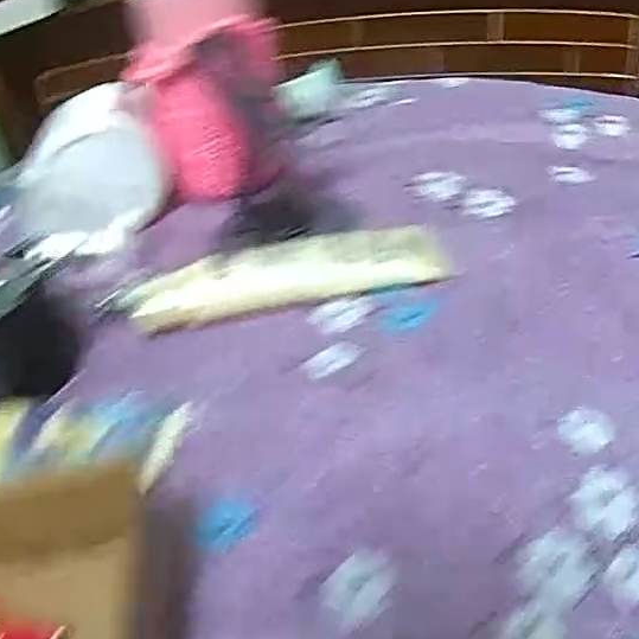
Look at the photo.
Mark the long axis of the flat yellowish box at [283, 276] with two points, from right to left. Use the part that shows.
[449, 249] and [120, 317]
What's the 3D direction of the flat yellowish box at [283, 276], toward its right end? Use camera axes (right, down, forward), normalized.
x=0.98, y=-0.18, z=0.09
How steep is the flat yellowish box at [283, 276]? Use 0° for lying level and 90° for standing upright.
3 degrees
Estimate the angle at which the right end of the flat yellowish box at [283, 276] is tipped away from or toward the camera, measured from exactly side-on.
away from the camera by 3 degrees
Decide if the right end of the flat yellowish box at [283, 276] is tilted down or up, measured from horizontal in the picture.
up
